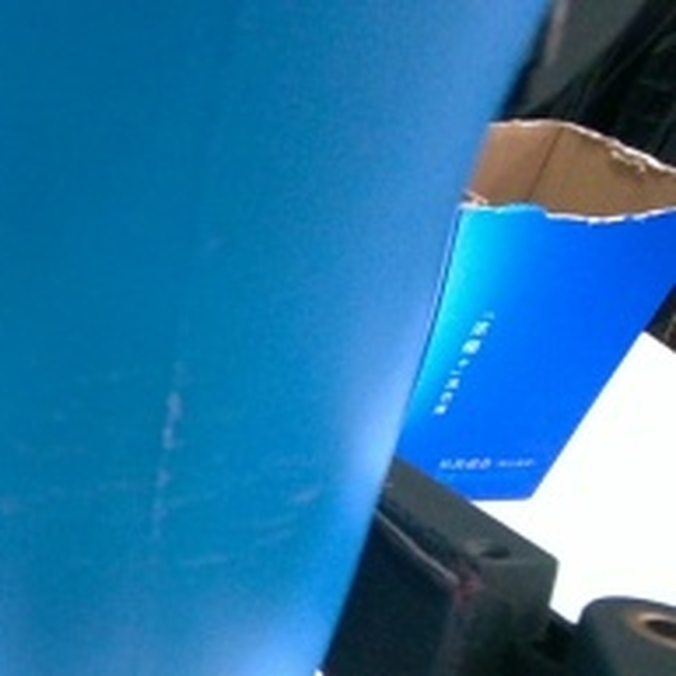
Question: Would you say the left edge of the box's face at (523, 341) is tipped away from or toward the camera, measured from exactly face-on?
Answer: toward

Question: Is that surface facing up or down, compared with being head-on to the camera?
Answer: down

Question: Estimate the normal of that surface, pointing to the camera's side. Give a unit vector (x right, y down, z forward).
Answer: x=0.38, y=0.54, z=-0.75

